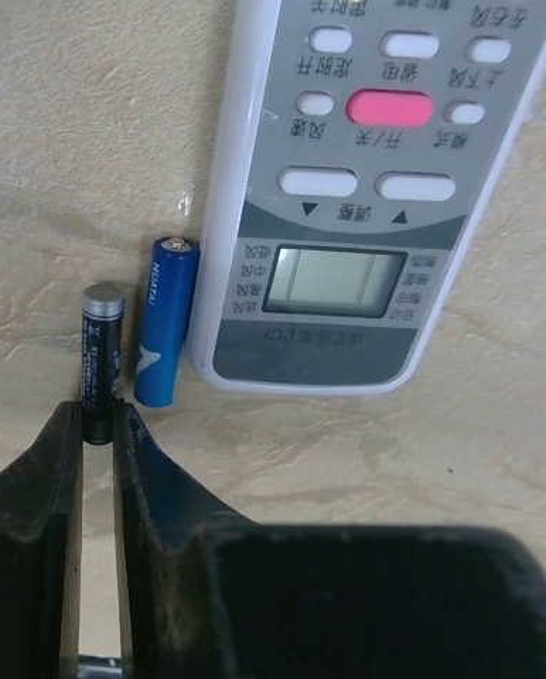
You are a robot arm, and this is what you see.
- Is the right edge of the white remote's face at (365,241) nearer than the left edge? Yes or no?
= no
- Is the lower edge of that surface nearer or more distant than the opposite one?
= more distant
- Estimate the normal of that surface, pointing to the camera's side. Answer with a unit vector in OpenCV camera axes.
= (0.24, 0.55, -0.80)
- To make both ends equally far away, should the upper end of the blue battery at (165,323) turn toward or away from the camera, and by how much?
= turn it 29 deg away from the camera
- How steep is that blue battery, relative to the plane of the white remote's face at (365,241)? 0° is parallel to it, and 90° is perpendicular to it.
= 3 deg
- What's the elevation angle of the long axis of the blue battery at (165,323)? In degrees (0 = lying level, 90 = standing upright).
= 2 deg
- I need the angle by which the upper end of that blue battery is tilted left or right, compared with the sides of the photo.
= 9 deg right
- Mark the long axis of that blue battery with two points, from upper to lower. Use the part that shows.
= (178,237) and (152,407)
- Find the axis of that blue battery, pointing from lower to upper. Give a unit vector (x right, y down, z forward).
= (0.22, -0.86, -0.46)
